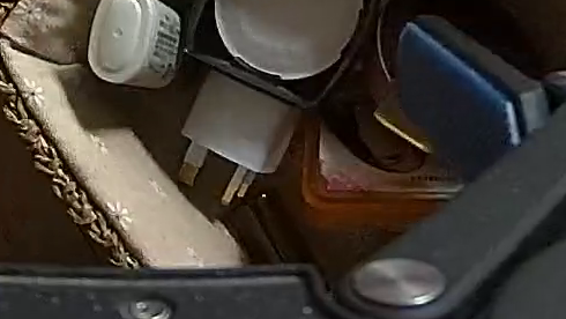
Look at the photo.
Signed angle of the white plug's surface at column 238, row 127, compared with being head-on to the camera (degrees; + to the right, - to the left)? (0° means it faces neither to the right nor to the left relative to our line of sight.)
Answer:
-7
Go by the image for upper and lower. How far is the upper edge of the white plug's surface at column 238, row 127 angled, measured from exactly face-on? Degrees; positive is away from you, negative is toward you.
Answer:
-3
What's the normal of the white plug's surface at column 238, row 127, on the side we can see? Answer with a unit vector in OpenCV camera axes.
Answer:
x=-0.08, y=0.09, z=-0.99
